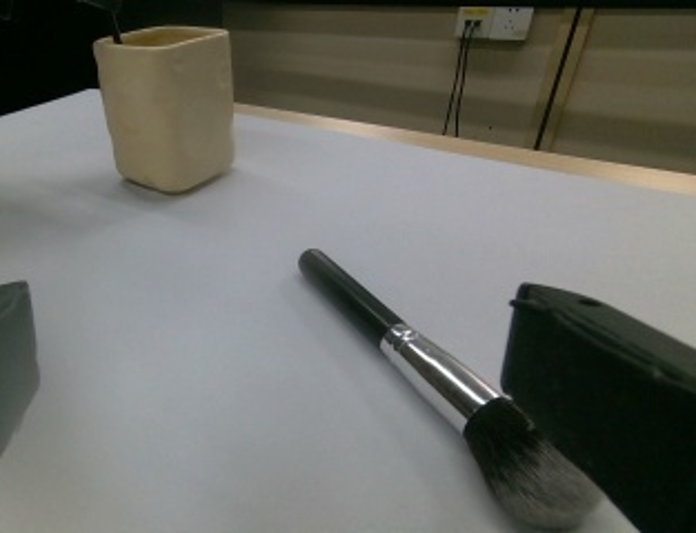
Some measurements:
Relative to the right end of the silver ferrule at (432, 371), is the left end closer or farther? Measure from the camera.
Farther
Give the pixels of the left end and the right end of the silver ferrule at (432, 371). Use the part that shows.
(387, 332) and (481, 413)
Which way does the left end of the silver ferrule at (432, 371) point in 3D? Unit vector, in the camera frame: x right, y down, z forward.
(-0.56, -0.45, 0.70)
